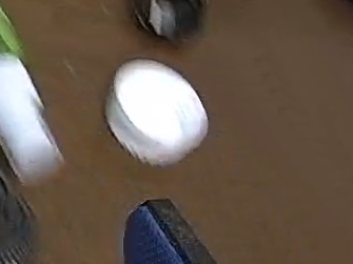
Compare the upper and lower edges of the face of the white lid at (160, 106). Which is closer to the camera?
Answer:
Lower.
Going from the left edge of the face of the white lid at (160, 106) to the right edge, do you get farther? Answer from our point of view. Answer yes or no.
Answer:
Yes.
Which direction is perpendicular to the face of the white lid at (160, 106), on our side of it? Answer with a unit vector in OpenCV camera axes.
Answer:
x=0.45, y=-0.55, z=-0.70
